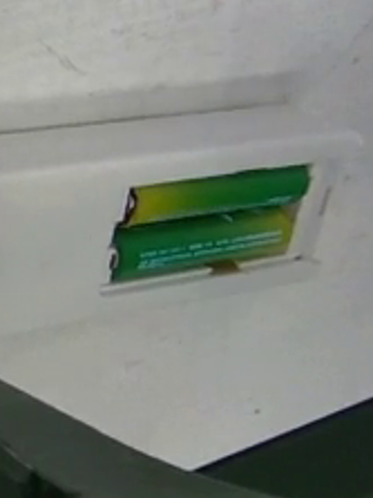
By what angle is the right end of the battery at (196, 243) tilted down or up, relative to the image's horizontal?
8° up.
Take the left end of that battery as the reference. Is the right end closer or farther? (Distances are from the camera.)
Farther.
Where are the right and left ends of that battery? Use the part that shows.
(295, 229) and (105, 256)
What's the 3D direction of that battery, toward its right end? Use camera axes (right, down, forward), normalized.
[0.71, -0.12, 0.69]
